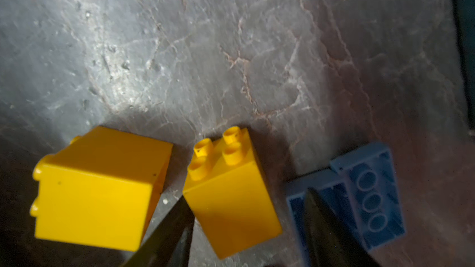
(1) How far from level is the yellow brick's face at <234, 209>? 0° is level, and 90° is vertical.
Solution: 1°
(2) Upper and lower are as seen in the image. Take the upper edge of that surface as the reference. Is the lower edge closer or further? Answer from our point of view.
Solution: further
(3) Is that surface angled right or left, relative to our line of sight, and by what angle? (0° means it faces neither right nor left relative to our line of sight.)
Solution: right by 3°
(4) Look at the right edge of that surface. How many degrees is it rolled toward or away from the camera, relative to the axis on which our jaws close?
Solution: away by 5°
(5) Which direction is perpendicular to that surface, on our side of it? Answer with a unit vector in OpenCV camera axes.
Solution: (0.05, 0.43, -0.90)
